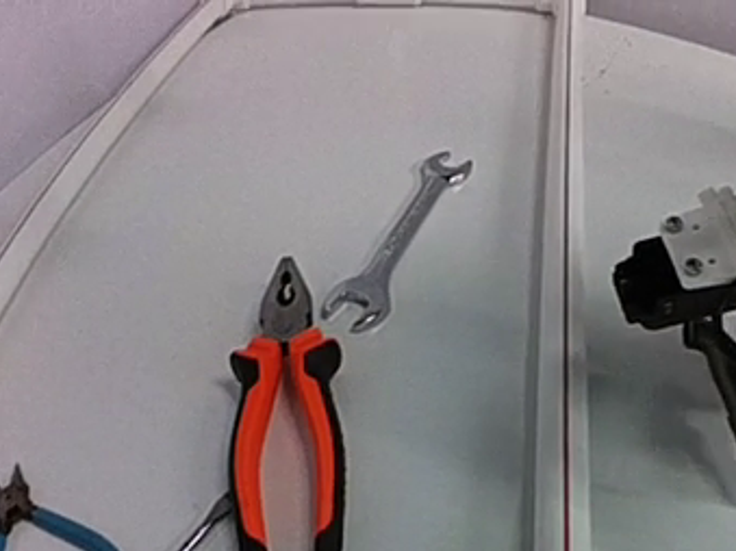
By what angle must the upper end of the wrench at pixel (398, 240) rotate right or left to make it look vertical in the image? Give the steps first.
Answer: Ends: upper (455, 152); lower (345, 331)
Result: turn it left by 32 degrees
